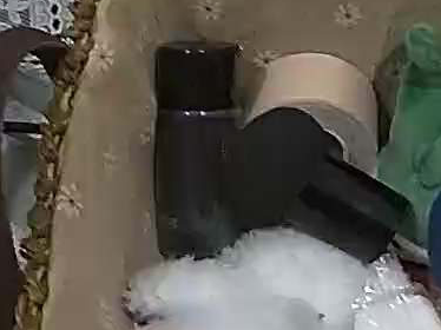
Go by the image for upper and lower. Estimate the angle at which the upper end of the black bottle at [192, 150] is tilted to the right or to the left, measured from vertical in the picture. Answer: 4° to the right
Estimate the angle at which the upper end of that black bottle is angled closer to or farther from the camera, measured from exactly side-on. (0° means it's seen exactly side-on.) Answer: 3° farther from the camera
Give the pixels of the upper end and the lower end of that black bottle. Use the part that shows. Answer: [198, 41] and [184, 258]
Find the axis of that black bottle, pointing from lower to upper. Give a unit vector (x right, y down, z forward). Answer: [0.06, -1.00, 0.04]
